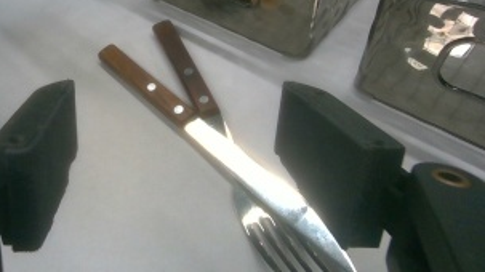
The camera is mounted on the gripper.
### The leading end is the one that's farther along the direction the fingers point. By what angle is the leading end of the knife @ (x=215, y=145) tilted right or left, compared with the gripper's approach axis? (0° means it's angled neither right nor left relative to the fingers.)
Left by 40°

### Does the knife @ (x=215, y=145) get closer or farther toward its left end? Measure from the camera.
Farther

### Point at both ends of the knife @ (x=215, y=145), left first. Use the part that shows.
(x=103, y=48) and (x=356, y=267)

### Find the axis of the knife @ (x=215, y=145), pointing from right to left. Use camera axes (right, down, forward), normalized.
[-0.74, -0.60, 0.32]

